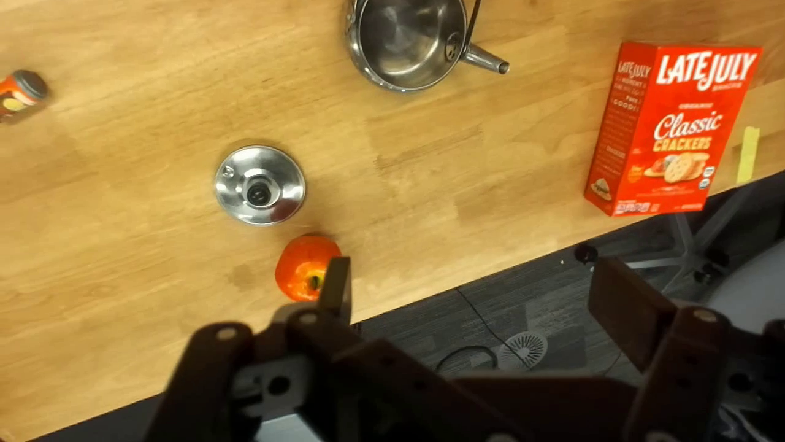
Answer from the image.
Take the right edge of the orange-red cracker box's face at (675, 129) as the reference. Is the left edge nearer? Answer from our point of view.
yep
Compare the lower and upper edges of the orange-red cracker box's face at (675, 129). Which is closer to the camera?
upper
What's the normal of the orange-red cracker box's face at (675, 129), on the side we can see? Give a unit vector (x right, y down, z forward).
(0.18, 0.48, -0.86)
